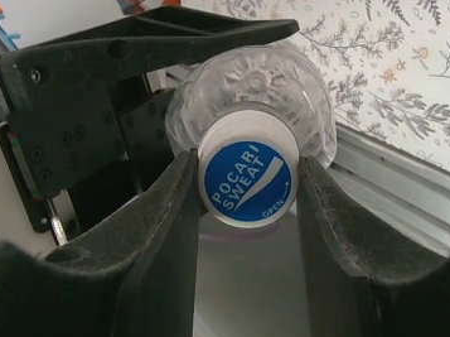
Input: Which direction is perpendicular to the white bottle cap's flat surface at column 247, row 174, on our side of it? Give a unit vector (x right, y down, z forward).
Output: (-0.07, 0.36, -0.93)
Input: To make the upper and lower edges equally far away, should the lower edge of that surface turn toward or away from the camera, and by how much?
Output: turn it 22° toward the camera
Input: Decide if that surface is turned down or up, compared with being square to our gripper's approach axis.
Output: up
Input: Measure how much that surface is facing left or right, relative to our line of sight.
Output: 1° left
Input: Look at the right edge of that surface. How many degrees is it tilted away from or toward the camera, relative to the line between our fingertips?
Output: 0°
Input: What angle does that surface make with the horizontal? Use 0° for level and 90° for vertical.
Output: 56°
